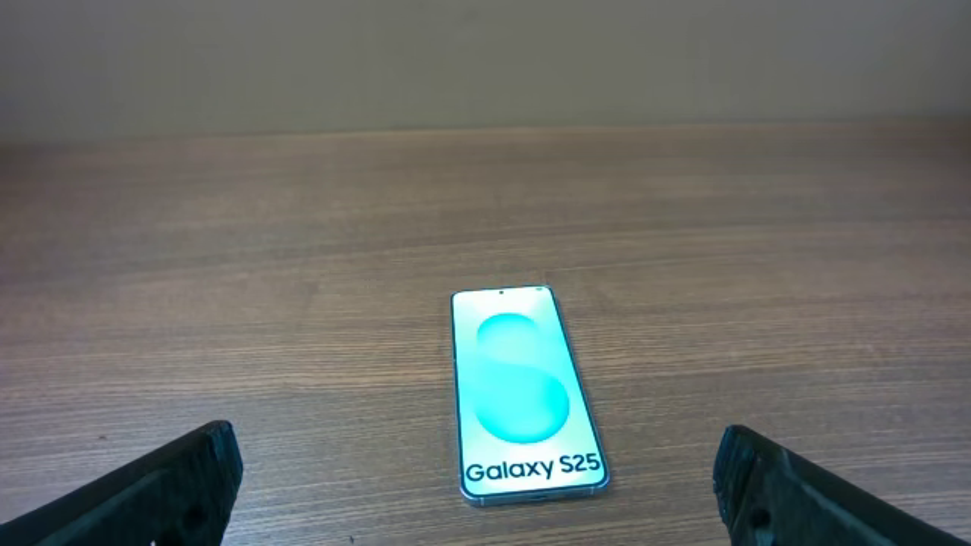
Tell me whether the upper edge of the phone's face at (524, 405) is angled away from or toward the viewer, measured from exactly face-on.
away

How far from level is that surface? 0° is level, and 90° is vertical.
2°

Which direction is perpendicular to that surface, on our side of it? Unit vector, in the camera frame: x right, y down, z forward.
x=-0.03, y=-0.79, z=-0.62

